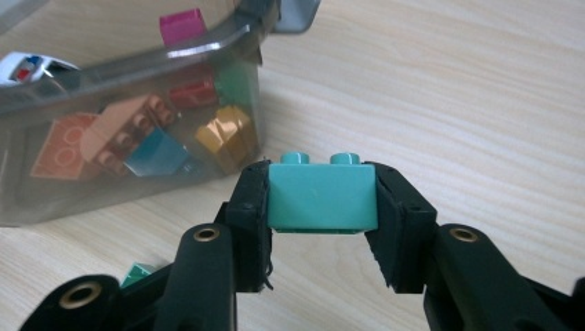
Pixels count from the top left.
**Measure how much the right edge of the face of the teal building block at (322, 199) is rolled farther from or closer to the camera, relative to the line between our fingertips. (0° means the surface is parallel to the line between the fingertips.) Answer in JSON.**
{"direction": "closer", "degrees": 2}

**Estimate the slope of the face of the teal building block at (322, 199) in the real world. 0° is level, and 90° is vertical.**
8 deg

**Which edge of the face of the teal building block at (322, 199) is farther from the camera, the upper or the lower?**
Upper

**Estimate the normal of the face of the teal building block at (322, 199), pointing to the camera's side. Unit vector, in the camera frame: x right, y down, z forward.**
x=-0.02, y=-0.26, z=-0.96

